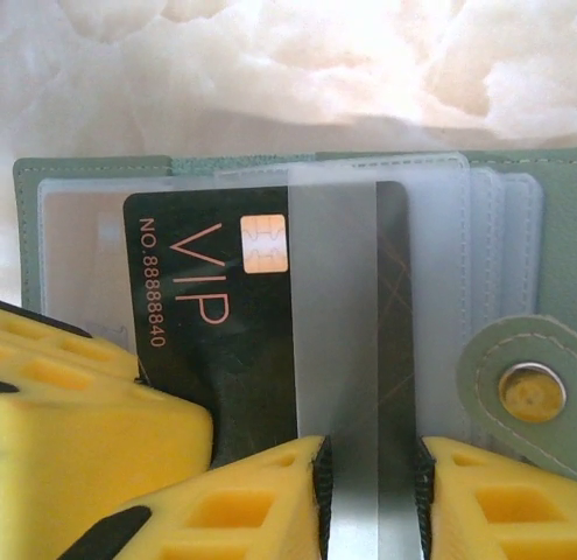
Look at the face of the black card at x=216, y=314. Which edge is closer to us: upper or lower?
upper

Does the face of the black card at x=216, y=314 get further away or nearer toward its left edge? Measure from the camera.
further away

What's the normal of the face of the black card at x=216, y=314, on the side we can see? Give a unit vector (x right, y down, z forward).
[-0.42, 0.11, -0.90]

